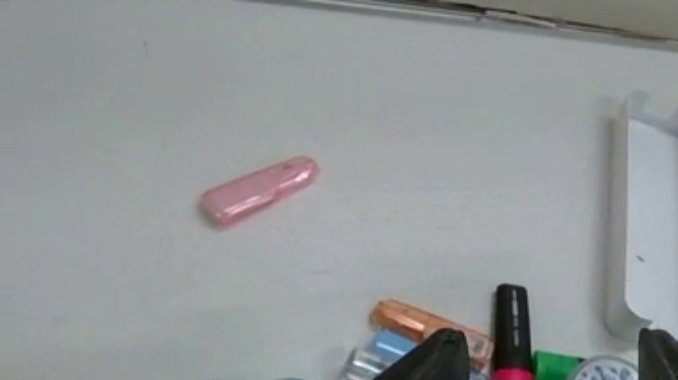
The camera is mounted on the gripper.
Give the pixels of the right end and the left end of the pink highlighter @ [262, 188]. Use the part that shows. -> [316, 164] and [205, 214]
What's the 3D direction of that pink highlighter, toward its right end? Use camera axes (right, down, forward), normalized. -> x=0.77, y=-0.40, z=0.49
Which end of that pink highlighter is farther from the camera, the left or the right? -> right
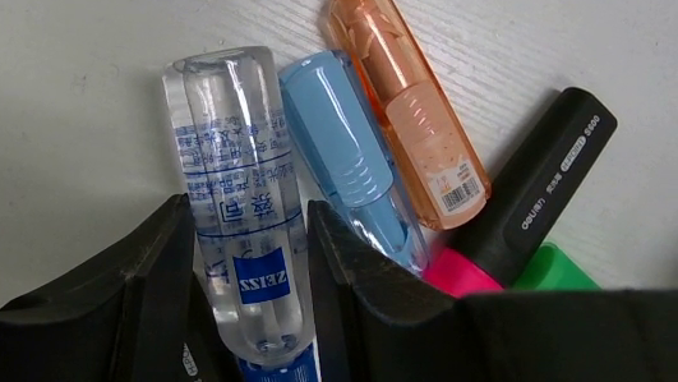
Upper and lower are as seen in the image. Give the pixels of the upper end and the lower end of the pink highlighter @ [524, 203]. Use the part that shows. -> [596, 96] and [457, 303]
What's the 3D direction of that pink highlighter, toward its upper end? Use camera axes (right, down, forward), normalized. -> x=0.58, y=-0.80, z=0.11
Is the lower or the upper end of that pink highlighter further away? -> upper
